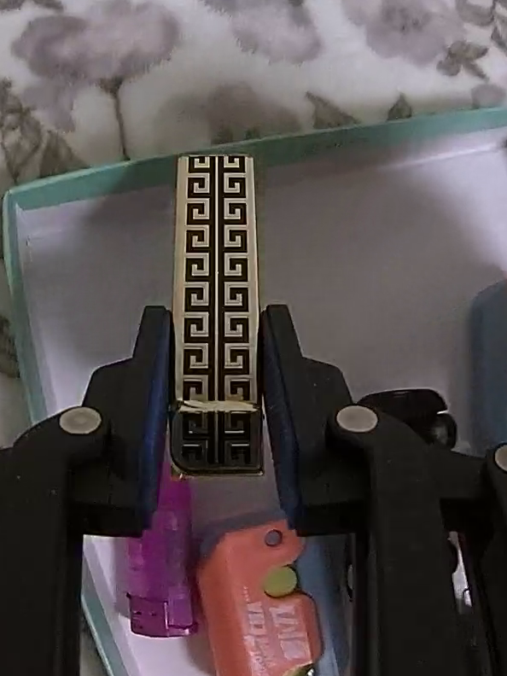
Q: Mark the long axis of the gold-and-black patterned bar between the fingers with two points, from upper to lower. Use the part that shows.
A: 219,154 and 215,475
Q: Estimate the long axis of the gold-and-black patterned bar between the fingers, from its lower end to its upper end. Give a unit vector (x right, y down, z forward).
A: x=-0.01, y=-0.97, z=0.23
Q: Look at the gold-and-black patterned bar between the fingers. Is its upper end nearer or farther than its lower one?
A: farther
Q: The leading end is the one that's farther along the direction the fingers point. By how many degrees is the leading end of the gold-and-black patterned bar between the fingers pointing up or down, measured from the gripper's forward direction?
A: up by 45°
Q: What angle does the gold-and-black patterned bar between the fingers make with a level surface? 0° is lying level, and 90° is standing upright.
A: 4°
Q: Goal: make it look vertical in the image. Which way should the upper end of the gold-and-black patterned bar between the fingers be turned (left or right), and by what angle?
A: turn it left by 1°
